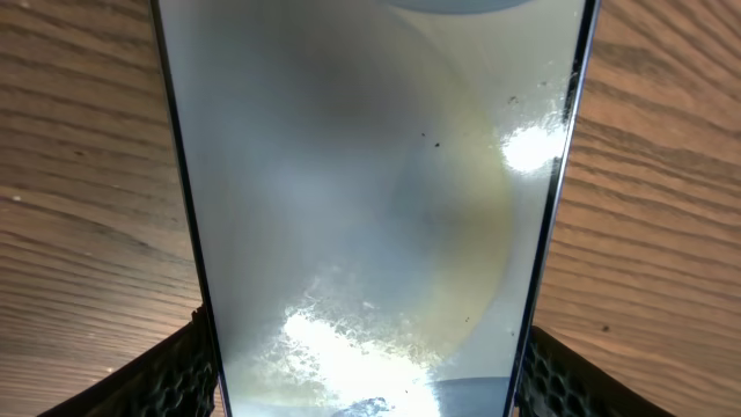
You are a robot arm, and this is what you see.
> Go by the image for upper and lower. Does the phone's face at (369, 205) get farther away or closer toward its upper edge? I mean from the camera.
closer
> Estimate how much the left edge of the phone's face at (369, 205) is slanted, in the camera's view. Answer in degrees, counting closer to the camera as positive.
-2
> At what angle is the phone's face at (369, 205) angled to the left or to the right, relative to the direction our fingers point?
left by 2 deg
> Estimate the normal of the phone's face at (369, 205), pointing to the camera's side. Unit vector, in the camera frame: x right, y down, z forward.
(-0.04, 0.38, -0.93)
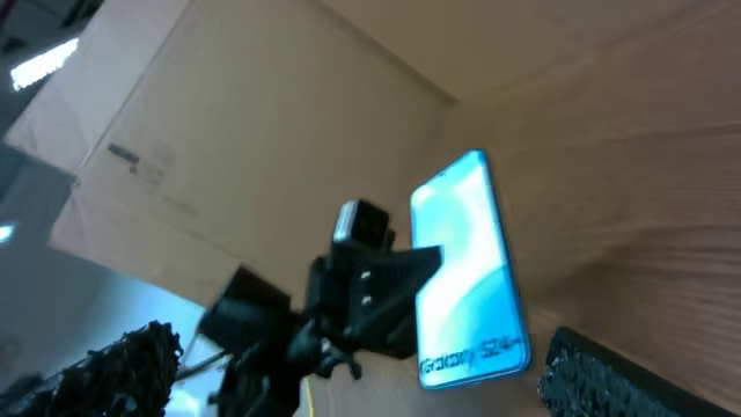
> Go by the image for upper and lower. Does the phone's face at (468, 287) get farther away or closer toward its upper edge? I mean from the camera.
farther away
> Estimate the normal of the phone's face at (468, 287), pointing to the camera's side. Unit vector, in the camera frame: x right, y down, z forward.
(-0.77, -0.37, -0.52)
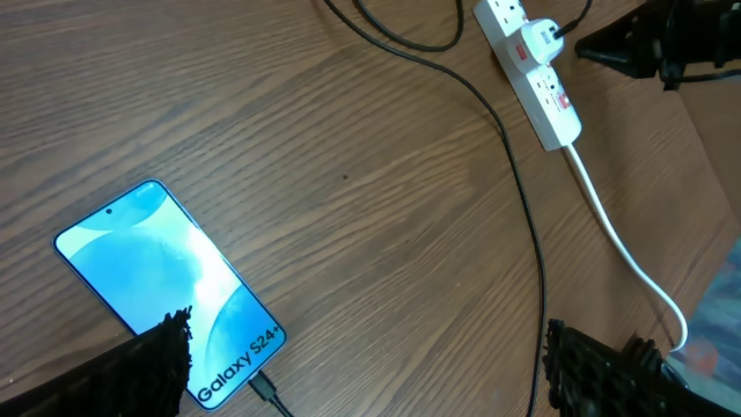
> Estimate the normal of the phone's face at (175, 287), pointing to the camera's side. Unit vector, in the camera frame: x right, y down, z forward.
(0.43, -0.14, -0.89)
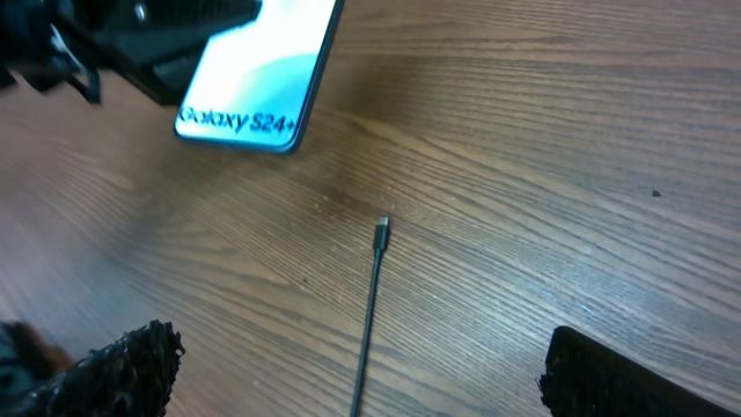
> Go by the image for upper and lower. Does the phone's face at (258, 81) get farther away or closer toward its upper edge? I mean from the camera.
farther away
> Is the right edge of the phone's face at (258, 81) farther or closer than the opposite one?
closer
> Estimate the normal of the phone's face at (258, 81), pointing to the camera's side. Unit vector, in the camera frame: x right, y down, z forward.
(-0.21, -0.27, -0.94)
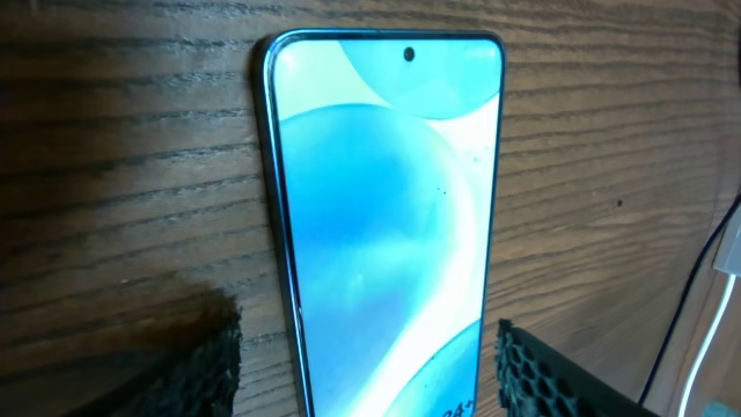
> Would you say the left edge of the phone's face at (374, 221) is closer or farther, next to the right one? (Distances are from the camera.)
closer
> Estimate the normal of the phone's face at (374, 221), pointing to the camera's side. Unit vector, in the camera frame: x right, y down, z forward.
(0.54, 0.29, -0.79)
